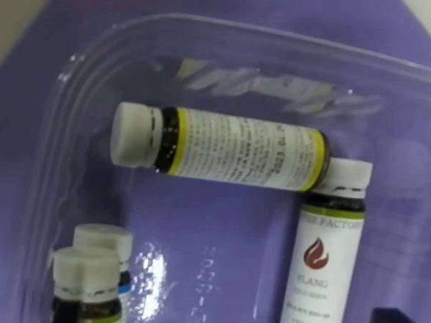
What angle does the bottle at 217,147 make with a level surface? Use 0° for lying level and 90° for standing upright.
3 degrees.
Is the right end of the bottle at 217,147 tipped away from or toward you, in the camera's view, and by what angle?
Away by 25 degrees.
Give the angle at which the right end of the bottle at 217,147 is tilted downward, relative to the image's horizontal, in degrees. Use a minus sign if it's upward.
9
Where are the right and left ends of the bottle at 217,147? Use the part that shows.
327,164 and 111,131
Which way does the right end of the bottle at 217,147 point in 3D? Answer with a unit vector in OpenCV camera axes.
[0.90, 0.14, 0.41]
